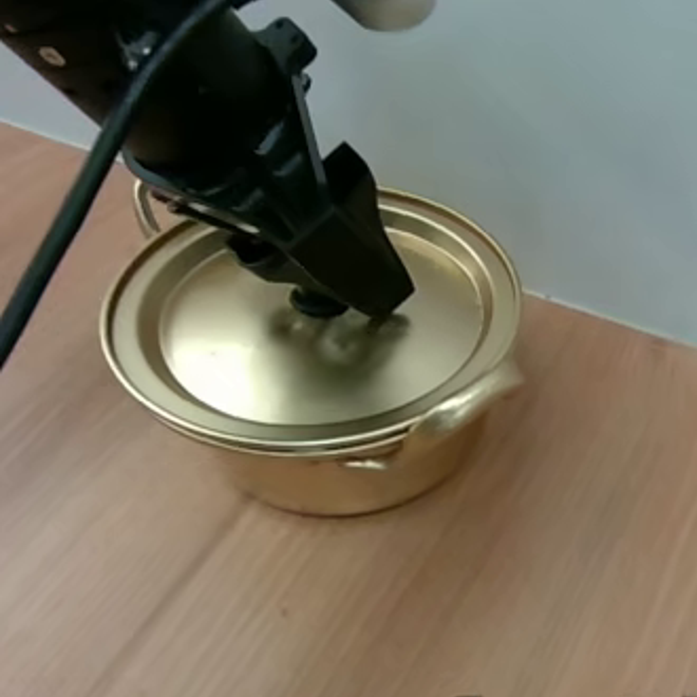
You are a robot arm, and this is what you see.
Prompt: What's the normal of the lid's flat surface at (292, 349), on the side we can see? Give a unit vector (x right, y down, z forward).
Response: [-0.18, -0.71, -0.68]

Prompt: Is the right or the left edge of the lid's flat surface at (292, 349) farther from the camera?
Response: Left.

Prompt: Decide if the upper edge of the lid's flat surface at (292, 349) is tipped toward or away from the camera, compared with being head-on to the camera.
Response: Away.

